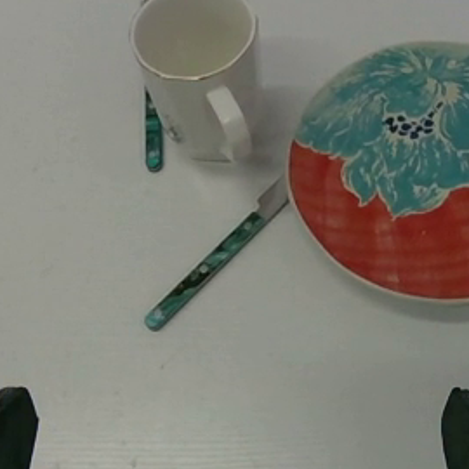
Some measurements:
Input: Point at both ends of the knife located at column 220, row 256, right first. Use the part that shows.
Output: column 292, row 184 and column 148, row 327
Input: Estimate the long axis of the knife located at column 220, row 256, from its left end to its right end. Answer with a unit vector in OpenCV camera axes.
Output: x=0.69, y=-0.67, z=0.28
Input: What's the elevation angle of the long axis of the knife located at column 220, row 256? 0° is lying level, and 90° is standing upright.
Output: 1°
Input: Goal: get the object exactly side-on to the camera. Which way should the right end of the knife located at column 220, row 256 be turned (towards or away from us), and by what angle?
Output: turn it 14° towards us
